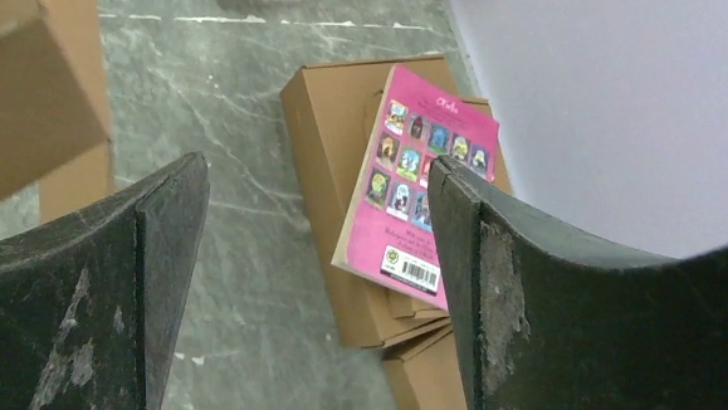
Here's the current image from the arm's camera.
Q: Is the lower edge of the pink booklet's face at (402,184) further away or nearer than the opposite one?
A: nearer
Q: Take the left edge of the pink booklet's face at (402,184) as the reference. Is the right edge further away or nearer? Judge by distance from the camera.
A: further away
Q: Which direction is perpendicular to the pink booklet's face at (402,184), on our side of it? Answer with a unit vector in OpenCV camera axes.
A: x=0.46, y=-0.23, z=-0.86
